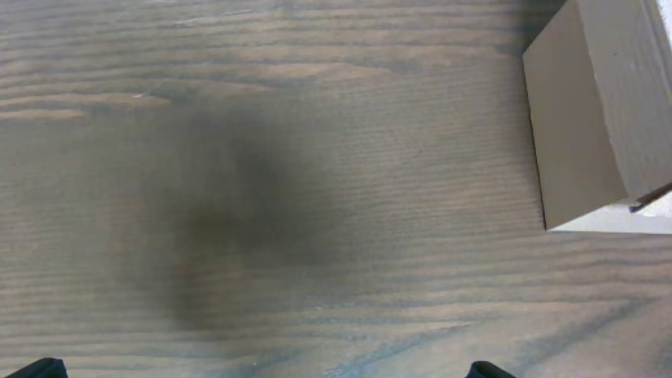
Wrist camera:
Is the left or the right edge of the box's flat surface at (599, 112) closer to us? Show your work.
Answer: Normal (right, down, forward): [-0.99, -0.02, -0.12]
Result: Right
